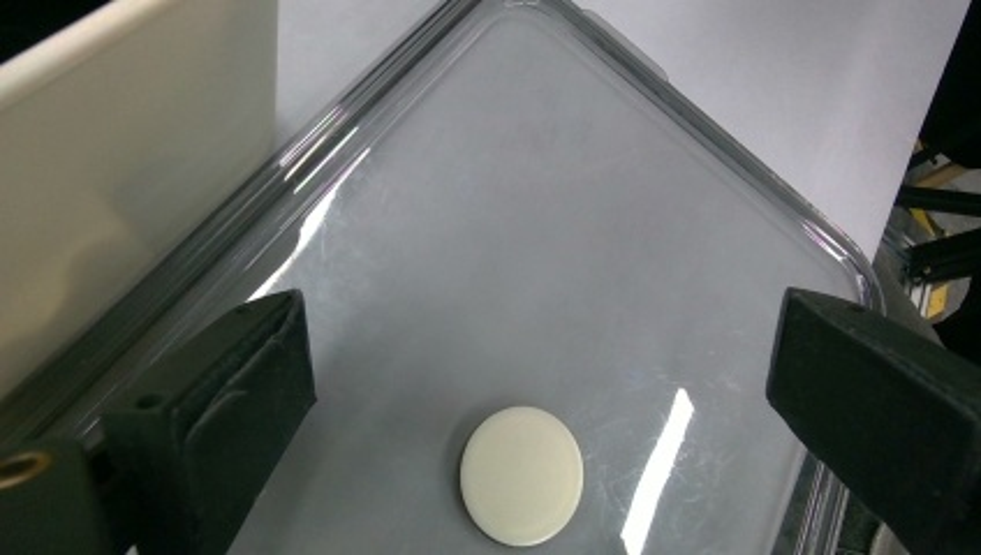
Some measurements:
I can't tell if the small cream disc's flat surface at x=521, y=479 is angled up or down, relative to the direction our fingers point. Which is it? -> Up
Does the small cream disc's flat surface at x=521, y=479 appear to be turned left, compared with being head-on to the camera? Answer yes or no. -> No
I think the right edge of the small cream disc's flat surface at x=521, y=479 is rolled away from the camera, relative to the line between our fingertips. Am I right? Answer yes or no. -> Yes
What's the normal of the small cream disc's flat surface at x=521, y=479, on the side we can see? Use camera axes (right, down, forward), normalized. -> [0.34, -0.27, -0.90]
